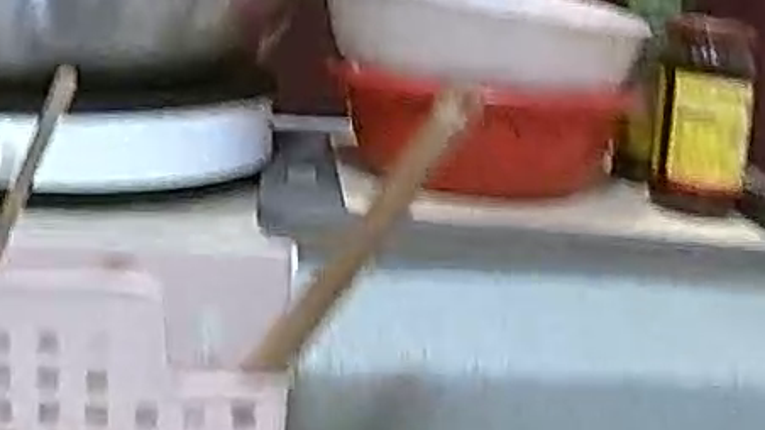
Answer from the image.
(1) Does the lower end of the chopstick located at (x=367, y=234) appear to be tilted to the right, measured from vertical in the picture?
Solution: No.
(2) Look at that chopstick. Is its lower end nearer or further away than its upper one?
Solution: Further away.
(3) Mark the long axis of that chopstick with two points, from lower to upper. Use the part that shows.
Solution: (x=257, y=380) and (x=473, y=87)
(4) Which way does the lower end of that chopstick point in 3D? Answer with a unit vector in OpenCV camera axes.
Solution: (-0.52, 0.70, 0.50)
